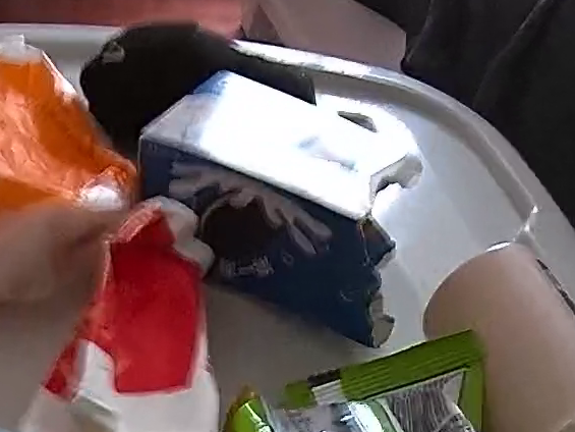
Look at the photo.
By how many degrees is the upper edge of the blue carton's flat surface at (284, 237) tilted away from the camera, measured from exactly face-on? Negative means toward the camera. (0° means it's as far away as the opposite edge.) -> -33
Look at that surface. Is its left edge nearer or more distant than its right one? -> More distant.
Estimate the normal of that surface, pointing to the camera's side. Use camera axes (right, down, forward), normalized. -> (-0.32, 0.49, -0.81)
